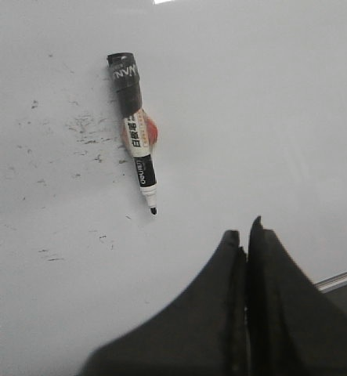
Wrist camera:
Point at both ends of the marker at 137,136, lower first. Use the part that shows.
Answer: 155,214 and 119,53
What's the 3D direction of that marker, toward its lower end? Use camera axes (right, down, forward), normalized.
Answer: [0.17, 0.89, 0.42]
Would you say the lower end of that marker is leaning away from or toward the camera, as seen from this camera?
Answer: Away.
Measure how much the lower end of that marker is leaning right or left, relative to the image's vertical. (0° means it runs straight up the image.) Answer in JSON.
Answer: {"direction": "right", "degrees": 13}
